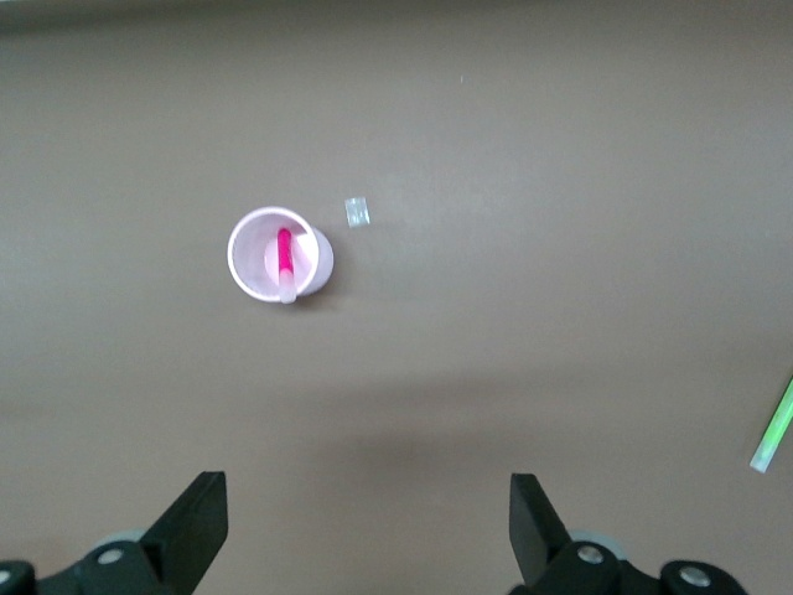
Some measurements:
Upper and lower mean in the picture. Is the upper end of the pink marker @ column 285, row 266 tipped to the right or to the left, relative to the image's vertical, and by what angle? To the left by 4 degrees.
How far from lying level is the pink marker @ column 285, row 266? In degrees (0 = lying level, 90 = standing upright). 50 degrees.
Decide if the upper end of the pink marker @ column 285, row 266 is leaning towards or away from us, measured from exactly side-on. Away from us.
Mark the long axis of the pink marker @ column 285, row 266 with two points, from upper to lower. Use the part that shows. column 283, row 228 and column 288, row 303
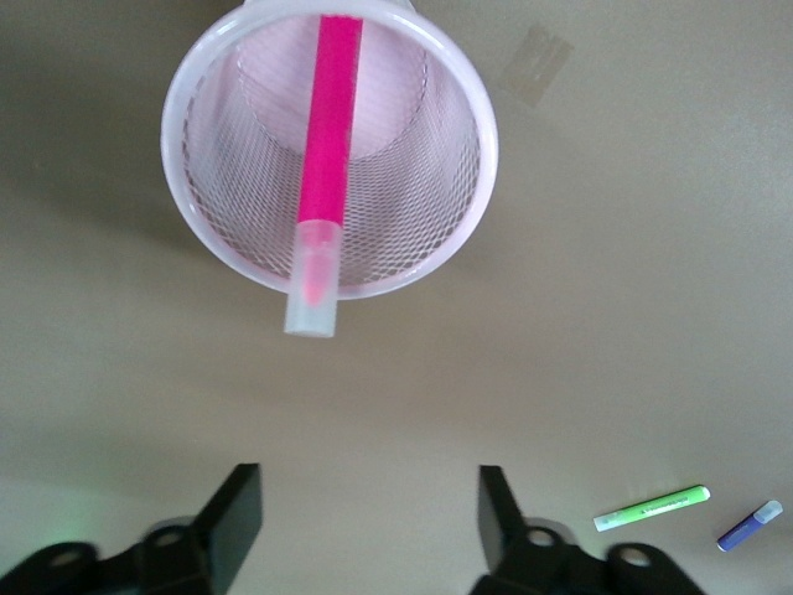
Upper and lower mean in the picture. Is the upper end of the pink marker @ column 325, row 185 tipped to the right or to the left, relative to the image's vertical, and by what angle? To the right by 6 degrees.
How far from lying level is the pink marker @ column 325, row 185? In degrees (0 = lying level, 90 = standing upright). 47 degrees.
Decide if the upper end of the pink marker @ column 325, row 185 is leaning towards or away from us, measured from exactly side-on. Away from us.
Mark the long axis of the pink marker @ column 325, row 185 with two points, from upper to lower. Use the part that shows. column 343, row 16 and column 309, row 335
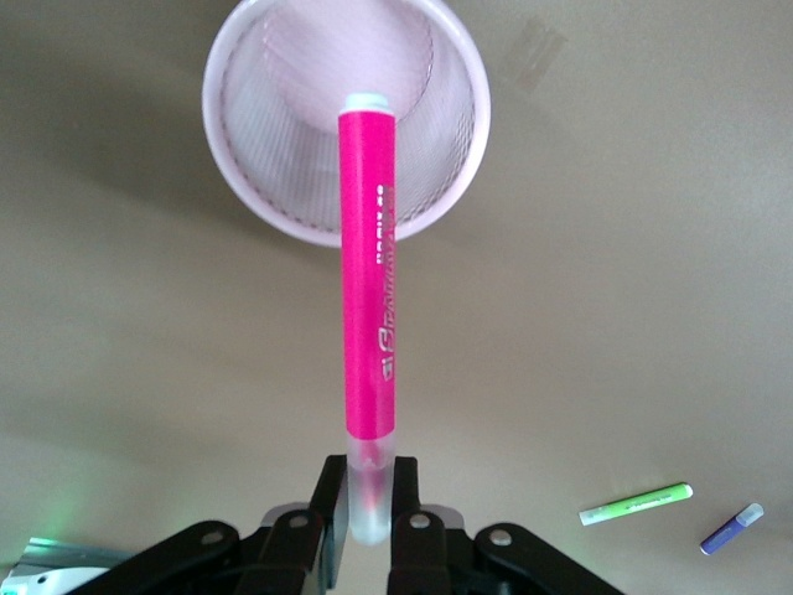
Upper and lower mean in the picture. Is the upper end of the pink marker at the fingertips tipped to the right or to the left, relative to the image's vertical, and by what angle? 0 degrees.
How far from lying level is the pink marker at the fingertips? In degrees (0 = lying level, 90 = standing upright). 26 degrees.
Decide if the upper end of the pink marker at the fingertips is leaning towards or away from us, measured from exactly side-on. Towards us.
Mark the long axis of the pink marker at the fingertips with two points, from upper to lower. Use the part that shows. column 368, row 93 and column 370, row 543
